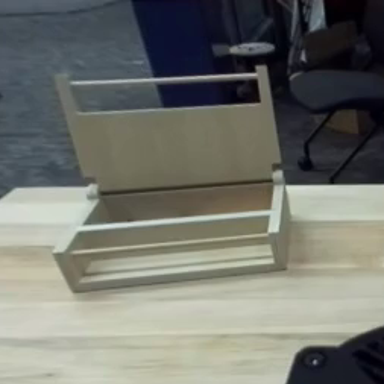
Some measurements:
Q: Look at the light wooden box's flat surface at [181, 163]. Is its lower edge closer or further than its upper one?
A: Further.
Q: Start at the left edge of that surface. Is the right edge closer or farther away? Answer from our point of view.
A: Closer.
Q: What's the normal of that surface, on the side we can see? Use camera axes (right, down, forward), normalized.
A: (-0.20, 0.30, -0.93)
